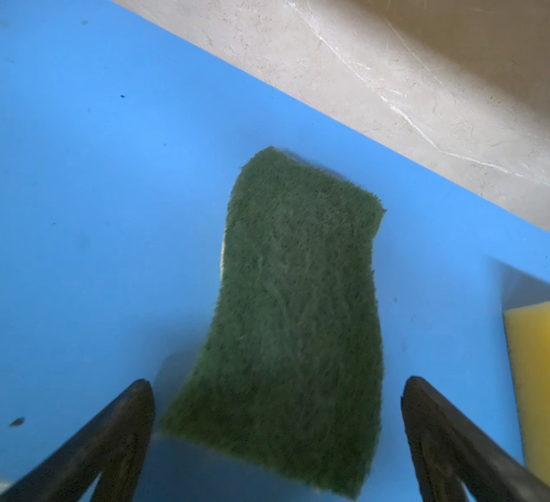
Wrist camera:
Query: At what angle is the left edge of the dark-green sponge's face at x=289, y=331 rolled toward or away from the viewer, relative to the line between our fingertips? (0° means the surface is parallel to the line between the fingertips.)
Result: Toward the viewer by 16 degrees.
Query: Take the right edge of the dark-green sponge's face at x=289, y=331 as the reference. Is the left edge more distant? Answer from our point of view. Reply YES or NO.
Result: NO
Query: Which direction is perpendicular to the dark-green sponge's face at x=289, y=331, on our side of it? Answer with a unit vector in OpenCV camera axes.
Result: x=0.27, y=-0.36, z=-0.89
